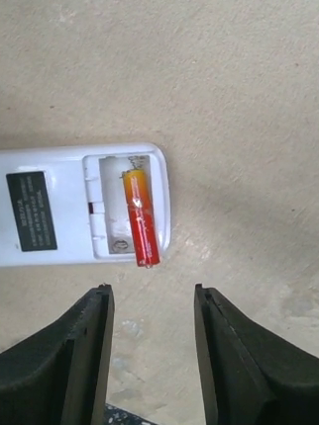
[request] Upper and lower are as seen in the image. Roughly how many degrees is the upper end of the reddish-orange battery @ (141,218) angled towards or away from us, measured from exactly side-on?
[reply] 2 degrees towards
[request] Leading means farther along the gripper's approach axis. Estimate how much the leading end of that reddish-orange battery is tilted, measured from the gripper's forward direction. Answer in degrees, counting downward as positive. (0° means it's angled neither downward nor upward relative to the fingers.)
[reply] -46
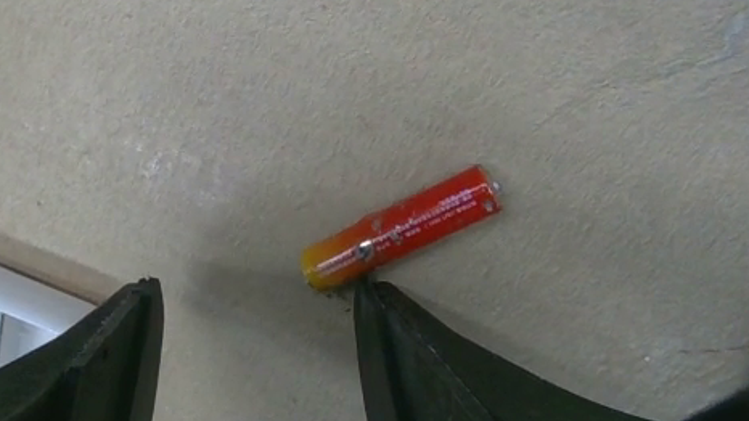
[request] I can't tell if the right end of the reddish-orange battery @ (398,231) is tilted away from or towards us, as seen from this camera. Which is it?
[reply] Towards
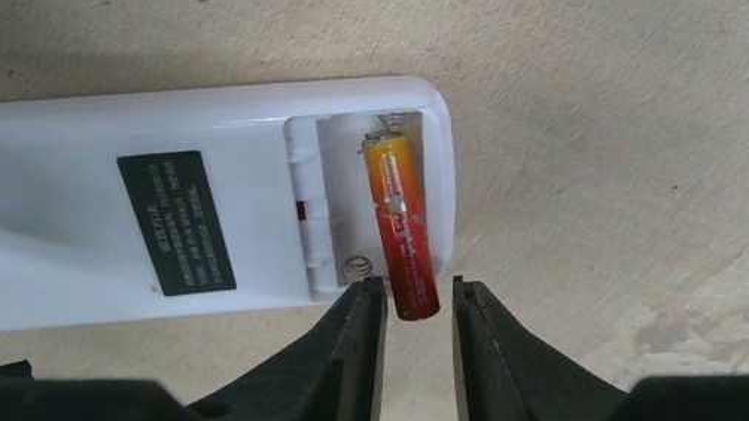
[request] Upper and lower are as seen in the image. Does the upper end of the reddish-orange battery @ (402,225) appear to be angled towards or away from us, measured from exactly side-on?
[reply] Towards
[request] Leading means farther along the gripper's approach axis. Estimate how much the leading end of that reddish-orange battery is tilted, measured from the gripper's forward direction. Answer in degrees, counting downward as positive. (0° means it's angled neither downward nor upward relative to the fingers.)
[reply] -58
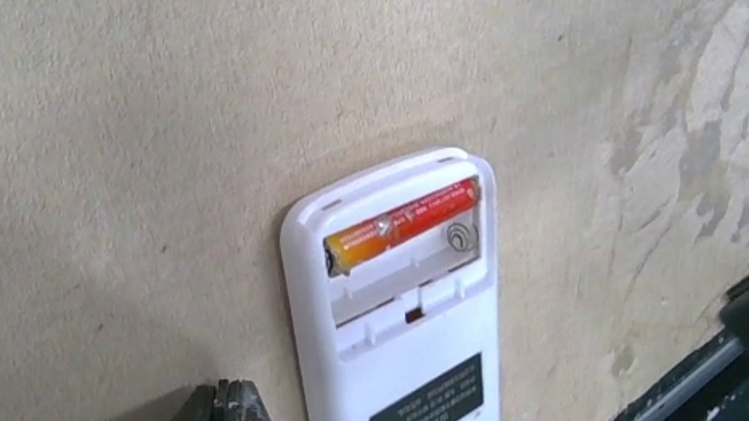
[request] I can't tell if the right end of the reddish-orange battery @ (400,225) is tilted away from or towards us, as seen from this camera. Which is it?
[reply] Away
